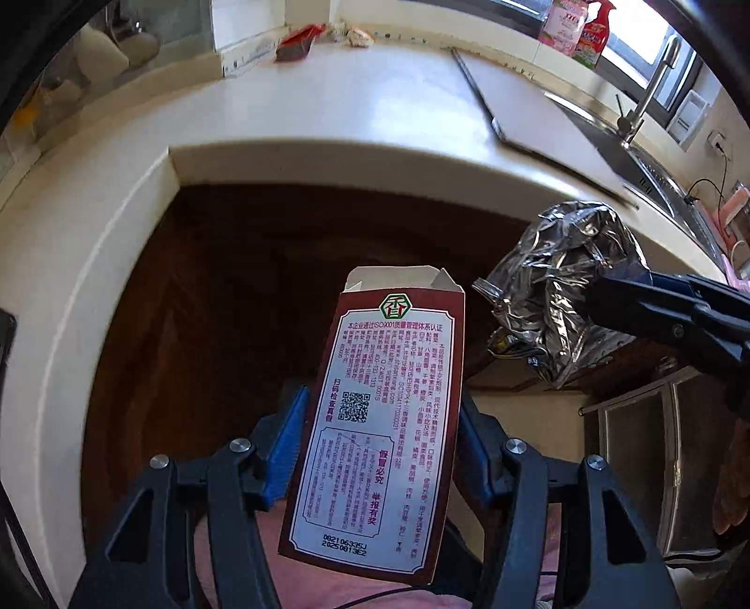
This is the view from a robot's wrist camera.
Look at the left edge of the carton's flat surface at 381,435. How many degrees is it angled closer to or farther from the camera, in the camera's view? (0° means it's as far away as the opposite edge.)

8° farther

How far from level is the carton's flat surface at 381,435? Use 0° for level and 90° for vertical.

16°

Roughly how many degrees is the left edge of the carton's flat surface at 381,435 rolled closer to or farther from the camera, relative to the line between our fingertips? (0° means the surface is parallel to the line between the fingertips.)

10° farther

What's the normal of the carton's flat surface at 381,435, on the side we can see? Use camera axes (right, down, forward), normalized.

(-0.16, -0.51, -0.84)

